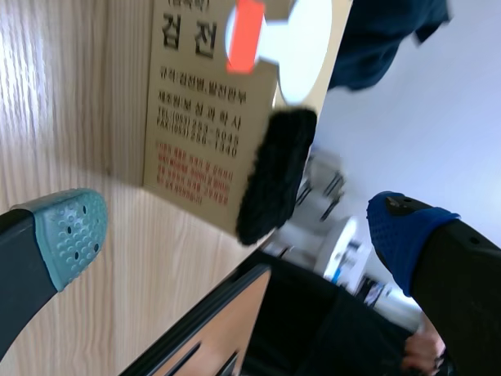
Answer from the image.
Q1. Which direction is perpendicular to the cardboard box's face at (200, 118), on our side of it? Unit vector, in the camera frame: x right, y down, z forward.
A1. [-0.55, 0.26, -0.79]

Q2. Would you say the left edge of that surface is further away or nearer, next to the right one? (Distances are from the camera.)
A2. Further away.

